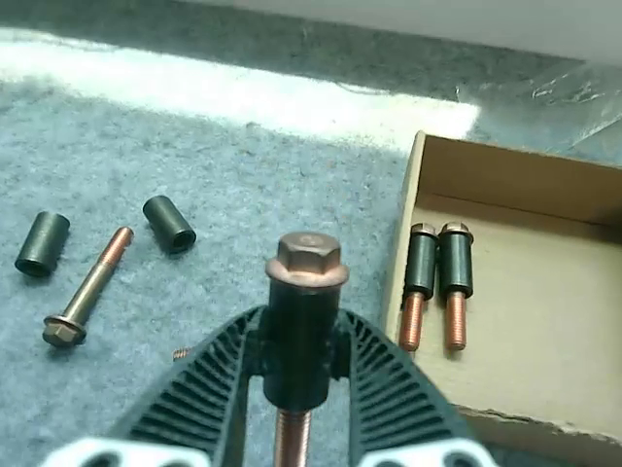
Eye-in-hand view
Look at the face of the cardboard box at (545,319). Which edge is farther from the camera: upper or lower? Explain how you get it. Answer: Normal (right, down, forward): [0.03, -0.60, -0.80]
Result: the upper edge
